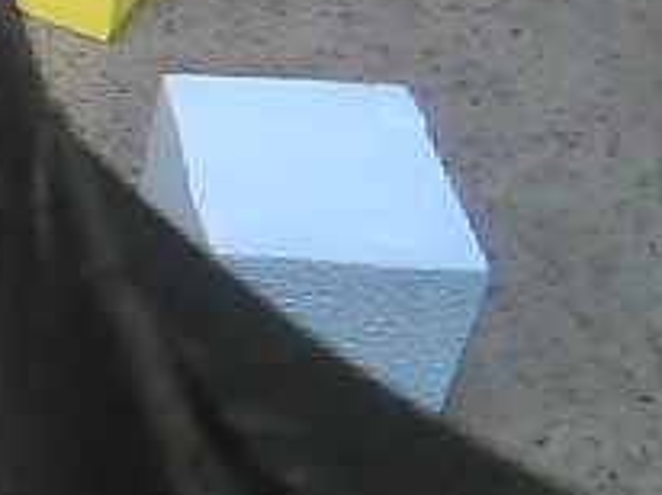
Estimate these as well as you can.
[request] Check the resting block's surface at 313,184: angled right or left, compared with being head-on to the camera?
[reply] Right.
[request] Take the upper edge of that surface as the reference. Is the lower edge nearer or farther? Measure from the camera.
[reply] Nearer.
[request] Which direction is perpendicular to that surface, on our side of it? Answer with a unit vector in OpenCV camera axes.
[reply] [0.22, -0.69, -0.68]
